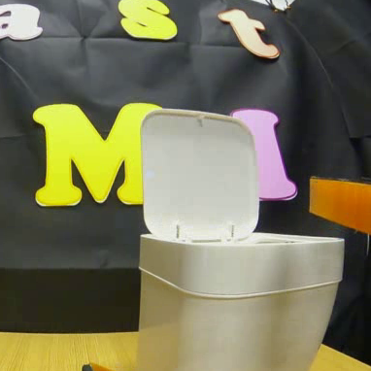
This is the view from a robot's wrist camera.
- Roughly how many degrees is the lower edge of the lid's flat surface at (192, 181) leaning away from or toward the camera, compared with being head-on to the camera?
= toward by 7°
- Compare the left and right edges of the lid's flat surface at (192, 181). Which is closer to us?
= left
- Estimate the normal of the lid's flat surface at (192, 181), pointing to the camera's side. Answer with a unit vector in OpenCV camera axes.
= [0.42, -0.09, -0.90]
